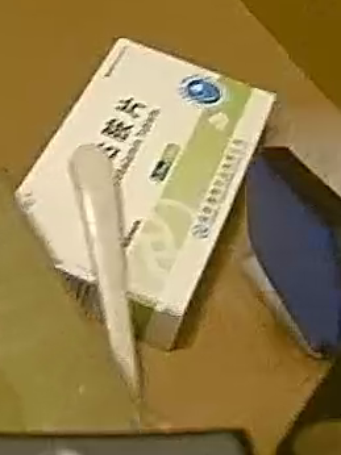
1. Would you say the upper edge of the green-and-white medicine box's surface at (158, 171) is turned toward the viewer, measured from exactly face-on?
no
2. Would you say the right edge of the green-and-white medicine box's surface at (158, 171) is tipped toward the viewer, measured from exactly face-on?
no
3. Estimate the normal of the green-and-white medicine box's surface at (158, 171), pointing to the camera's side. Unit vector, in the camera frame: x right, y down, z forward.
x=0.21, y=-0.59, z=-0.78
